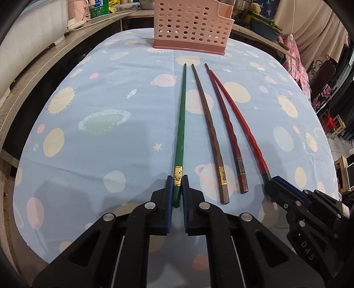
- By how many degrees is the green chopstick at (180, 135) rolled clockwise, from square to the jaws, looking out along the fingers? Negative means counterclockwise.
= 6
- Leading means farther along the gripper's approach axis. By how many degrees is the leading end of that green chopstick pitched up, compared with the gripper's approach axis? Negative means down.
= 46
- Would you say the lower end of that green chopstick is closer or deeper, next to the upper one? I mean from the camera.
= closer
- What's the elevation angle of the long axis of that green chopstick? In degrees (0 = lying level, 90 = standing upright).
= 1 degree
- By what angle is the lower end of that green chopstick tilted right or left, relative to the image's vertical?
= left by 4 degrees
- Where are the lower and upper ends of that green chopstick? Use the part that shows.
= (175, 207) and (185, 63)
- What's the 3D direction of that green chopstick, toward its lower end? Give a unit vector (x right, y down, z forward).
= (-0.07, 0.88, -0.48)
